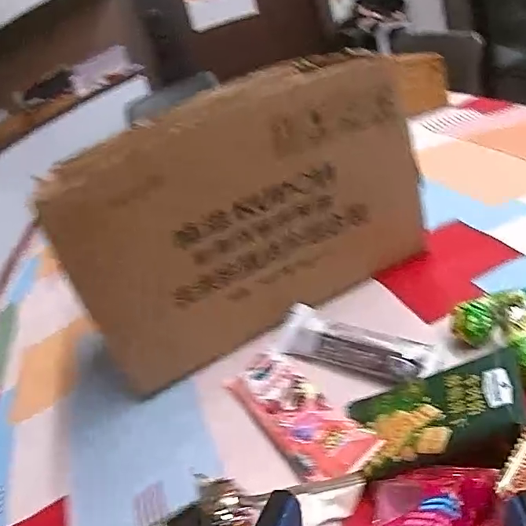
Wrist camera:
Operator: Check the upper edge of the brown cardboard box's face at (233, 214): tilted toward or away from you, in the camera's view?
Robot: Toward
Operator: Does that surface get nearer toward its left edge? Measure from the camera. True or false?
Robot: True
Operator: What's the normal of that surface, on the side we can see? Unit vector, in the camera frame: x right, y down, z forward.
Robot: [0.31, 0.37, -0.88]
